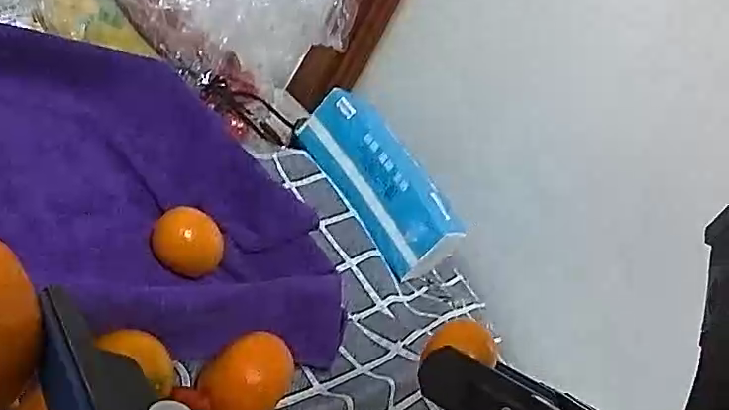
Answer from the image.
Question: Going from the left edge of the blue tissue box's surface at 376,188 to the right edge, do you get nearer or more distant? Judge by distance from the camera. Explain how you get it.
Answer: Normal (right, down, forward): [-0.37, -0.03, -0.93]
Result: nearer

